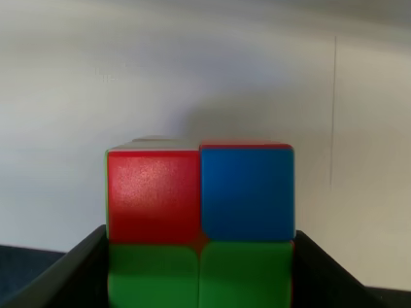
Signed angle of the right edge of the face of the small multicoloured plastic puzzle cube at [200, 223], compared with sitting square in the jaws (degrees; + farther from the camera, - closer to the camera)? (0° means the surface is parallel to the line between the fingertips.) 3
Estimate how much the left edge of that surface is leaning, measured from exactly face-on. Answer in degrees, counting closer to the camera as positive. -2
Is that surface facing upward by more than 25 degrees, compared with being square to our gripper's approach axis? Yes.
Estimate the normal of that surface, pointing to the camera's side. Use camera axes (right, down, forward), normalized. [-0.02, 0.06, -1.00]
